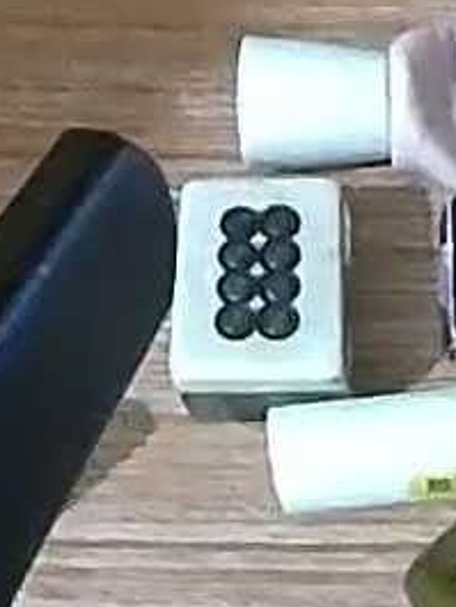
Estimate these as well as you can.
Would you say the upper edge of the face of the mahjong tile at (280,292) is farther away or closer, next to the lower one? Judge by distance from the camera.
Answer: farther away
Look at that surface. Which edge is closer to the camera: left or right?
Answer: the right edge
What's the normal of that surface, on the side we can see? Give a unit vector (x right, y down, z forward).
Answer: (-0.18, -0.48, -0.86)
